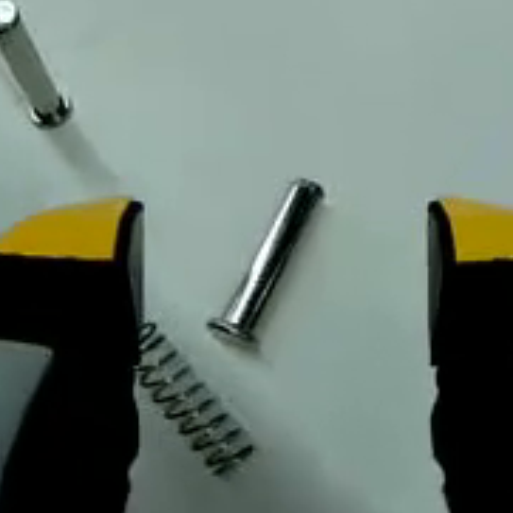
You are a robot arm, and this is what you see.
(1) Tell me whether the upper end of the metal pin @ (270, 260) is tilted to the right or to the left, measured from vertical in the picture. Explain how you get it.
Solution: Ends: upper (309, 179); lower (229, 339)
Result: To the right
